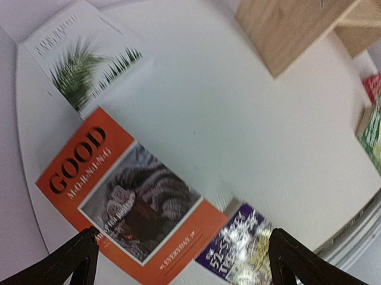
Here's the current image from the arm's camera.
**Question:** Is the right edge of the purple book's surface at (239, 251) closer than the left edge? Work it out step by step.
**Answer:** Normal (right, down, forward): x=0.11, y=-0.21, z=-0.97
Result: no

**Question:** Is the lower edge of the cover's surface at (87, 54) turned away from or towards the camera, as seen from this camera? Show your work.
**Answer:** Normal (right, down, forward): x=0.13, y=-0.19, z=-0.97
Result: towards

